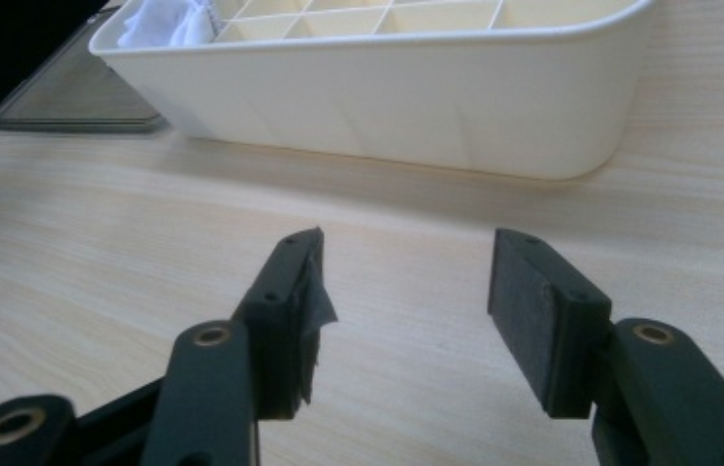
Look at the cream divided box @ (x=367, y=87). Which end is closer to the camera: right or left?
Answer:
Right.
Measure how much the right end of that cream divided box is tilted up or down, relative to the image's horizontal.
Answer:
2° down.
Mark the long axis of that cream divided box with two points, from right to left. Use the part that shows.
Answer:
(x=635, y=97) and (x=94, y=78)
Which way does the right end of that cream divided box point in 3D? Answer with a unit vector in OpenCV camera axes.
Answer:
x=0.87, y=0.18, z=-0.45
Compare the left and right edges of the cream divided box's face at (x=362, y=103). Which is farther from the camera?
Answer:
Left.
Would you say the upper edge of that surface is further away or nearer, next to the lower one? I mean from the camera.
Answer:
Nearer.
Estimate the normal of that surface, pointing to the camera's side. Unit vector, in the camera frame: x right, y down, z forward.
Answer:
x=-0.37, y=0.88, z=-0.30
